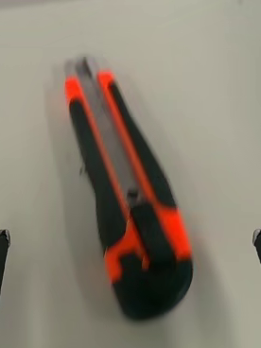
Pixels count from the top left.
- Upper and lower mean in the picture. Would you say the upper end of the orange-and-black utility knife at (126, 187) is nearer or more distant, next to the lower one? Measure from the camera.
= More distant.
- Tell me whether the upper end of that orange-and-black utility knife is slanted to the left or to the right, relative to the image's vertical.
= To the left.
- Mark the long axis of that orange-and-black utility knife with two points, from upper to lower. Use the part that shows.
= (79, 57) and (170, 312)
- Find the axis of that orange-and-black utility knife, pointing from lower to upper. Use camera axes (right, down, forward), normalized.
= (-0.30, -0.79, 0.53)
